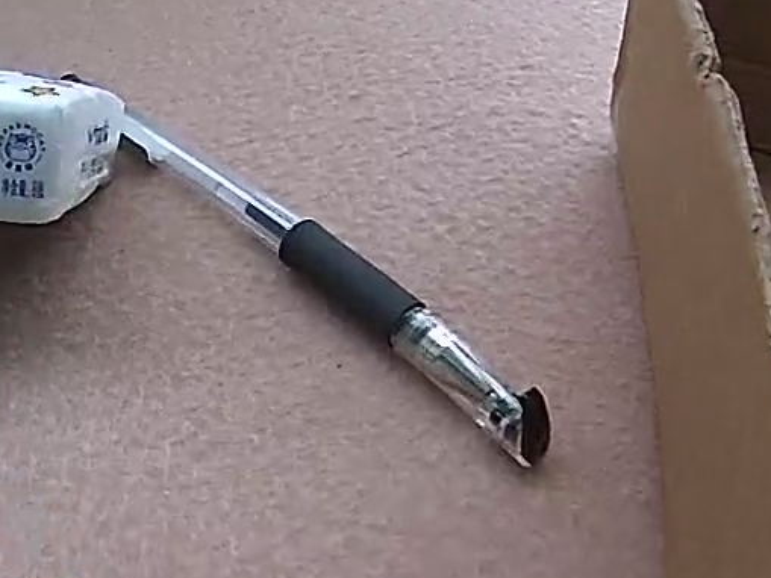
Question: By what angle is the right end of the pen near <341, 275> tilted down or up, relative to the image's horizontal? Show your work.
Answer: Ends: right <546, 450>; left <121, 120>
Result: 38° down

